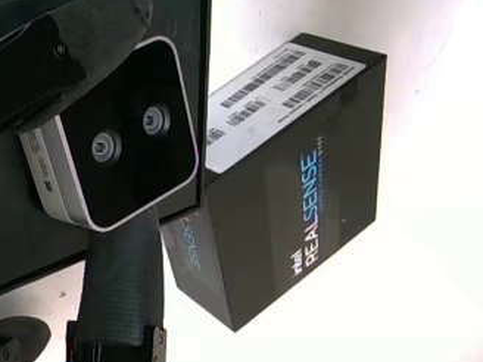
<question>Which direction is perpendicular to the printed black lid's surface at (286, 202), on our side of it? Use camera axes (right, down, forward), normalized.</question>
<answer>x=0.71, y=0.40, z=-0.58</answer>
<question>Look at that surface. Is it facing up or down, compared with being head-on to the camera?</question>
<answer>Down</answer>
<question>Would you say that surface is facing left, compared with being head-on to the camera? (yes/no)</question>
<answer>No</answer>
